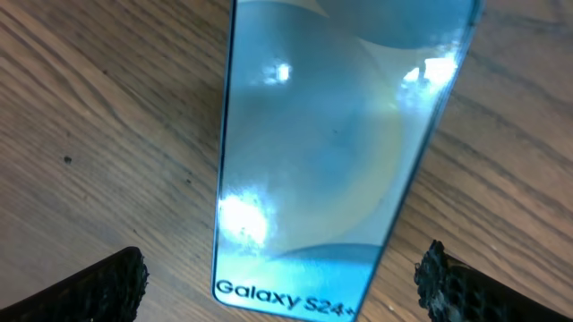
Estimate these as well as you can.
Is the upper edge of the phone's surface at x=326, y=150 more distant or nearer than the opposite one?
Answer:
nearer
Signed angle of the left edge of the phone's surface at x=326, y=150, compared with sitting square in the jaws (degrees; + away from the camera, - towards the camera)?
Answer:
6
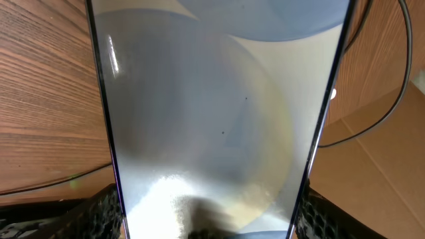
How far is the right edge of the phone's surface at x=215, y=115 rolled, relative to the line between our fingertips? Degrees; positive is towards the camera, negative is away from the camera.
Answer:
-1
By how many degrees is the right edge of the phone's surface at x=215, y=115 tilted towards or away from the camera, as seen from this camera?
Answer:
away by 2°
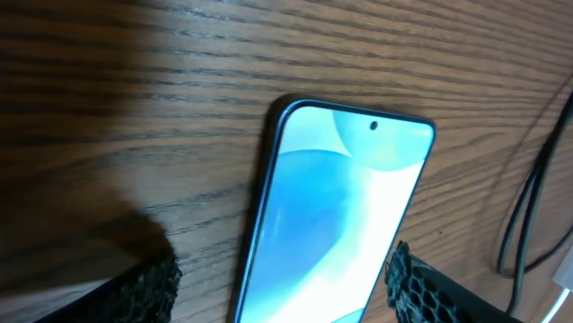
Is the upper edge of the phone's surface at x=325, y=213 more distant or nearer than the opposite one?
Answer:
nearer
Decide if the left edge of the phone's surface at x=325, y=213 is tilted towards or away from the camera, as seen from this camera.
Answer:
towards
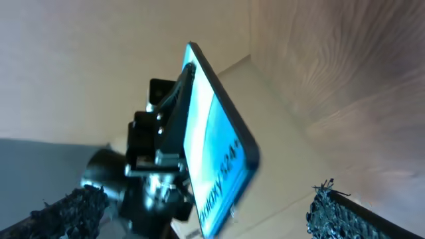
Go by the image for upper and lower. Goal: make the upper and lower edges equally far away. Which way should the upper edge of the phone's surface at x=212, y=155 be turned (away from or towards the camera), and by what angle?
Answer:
0°
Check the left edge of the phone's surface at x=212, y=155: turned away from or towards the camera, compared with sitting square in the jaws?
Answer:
away
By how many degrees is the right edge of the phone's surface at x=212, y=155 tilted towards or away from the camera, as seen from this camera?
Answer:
towards by 68°
